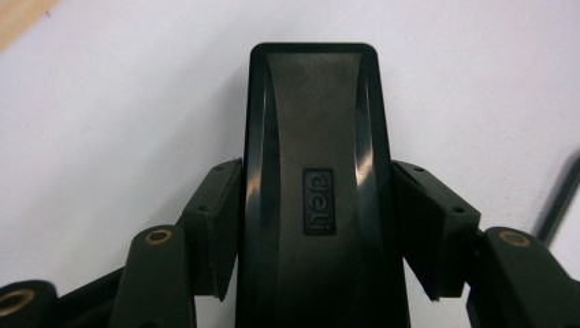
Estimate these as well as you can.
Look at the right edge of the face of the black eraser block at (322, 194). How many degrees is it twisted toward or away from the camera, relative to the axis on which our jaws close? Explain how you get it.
Normal (right, down, forward): [-0.02, -0.22, -0.98]
Line between the fingertips: [1.00, 0.01, 0.00]
Result: toward by 1 degree
